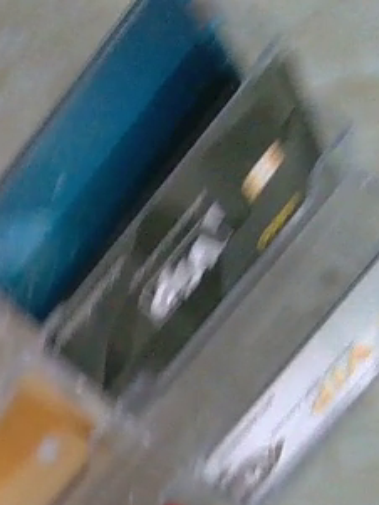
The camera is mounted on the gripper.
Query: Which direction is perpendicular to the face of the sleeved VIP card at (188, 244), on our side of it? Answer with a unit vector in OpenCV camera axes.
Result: (0.69, 0.33, -0.65)
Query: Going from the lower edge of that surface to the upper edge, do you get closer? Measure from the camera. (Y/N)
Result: Y
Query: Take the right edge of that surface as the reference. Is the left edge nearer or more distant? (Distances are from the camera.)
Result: nearer
